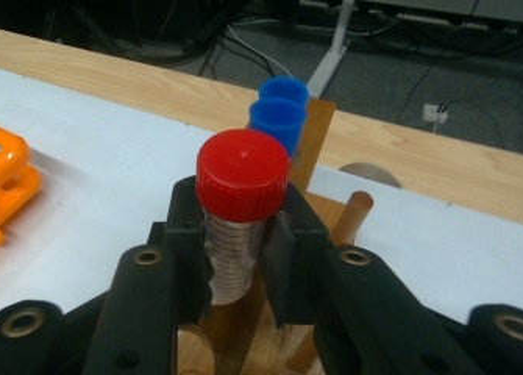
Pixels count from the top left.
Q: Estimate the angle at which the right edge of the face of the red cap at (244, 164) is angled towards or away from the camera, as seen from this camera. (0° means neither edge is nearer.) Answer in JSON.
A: {"direction": "away", "degrees": 6}
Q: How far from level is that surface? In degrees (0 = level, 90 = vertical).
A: 4°.
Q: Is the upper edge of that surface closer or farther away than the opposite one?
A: Farther away.
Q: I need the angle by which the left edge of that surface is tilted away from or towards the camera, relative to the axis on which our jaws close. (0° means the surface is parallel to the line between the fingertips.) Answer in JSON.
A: {"direction": "away", "degrees": 2}
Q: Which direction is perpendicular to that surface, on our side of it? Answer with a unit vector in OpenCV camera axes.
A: [0.12, -0.60, -0.79]
